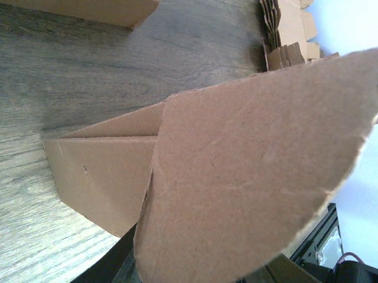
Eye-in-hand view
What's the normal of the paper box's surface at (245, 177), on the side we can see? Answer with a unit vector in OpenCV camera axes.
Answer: x=-0.60, y=-0.28, z=-0.75
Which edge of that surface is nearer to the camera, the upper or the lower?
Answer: lower
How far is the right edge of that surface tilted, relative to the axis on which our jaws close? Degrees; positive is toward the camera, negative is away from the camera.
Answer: 36
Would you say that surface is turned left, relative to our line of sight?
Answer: yes
